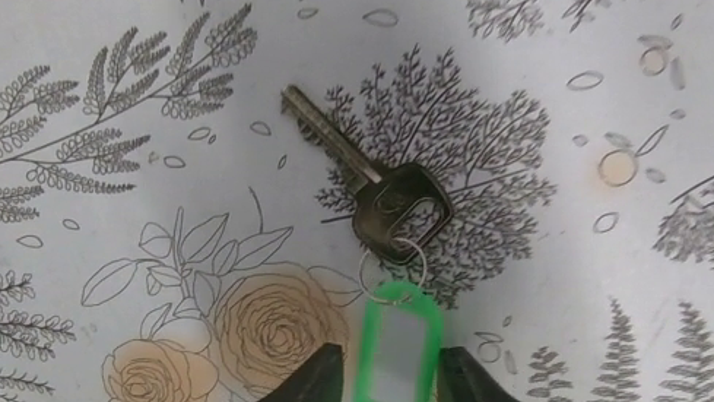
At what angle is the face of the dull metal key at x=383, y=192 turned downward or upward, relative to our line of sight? Down by 5°
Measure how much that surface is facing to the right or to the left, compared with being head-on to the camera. Left by 4°
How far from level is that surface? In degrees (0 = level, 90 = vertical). 1°
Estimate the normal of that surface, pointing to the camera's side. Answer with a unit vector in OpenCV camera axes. x=-0.12, y=0.09, z=-0.99
